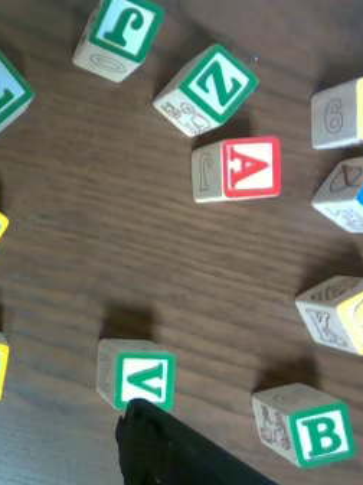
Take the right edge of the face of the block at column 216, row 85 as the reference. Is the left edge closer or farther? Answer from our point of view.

Closer.

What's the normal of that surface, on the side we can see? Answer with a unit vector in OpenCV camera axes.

[0.41, 0.02, -0.91]

